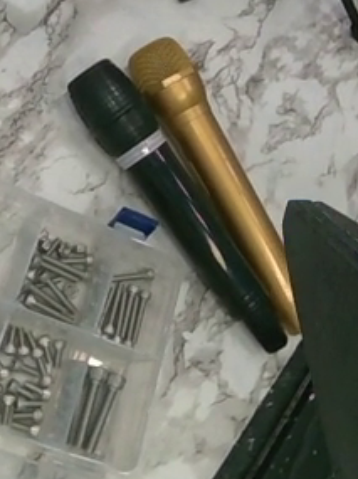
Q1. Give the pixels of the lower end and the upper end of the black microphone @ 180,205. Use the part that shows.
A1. 281,347 and 84,70

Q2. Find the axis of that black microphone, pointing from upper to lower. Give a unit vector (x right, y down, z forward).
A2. x=0.56, y=0.79, z=0.25

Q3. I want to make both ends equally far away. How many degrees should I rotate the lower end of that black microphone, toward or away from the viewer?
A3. Turn it toward the viewer by 13°.

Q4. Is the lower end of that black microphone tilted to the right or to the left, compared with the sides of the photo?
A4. To the right.

